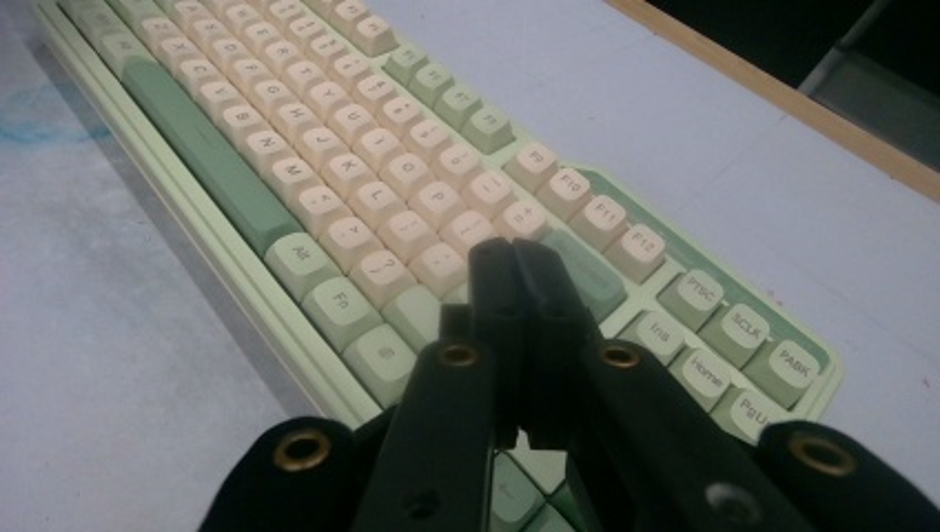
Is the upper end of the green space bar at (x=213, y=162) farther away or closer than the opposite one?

farther away

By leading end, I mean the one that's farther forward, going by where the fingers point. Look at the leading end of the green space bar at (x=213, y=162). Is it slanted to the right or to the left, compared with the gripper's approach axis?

to the left

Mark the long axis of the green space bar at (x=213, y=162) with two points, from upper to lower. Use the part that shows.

(x=130, y=64) and (x=283, y=244)

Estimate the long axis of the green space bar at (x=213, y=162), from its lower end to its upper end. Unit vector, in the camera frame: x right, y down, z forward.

[-0.68, -0.65, 0.34]

